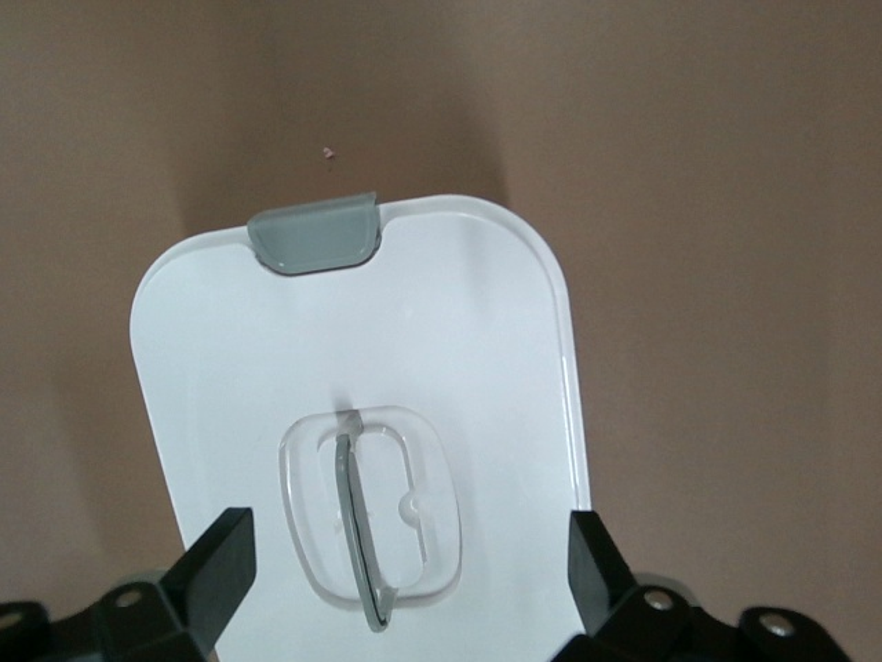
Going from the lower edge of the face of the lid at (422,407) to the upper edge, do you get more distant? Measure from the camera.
No
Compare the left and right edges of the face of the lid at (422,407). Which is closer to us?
Right
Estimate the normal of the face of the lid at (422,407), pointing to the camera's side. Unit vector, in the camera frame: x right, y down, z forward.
(-0.10, 0.24, -0.96)
